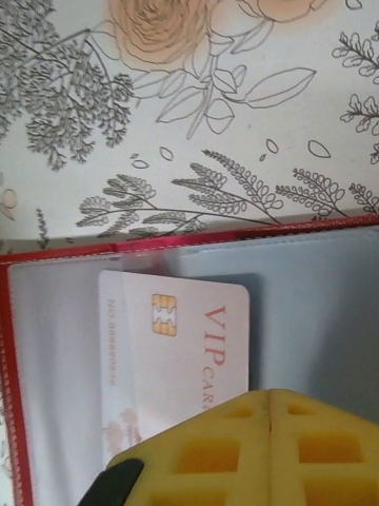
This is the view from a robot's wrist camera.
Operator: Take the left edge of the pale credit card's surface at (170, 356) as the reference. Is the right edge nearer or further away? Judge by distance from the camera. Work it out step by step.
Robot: Normal (right, down, forward): [-0.59, 0.04, -0.81]
Result: nearer
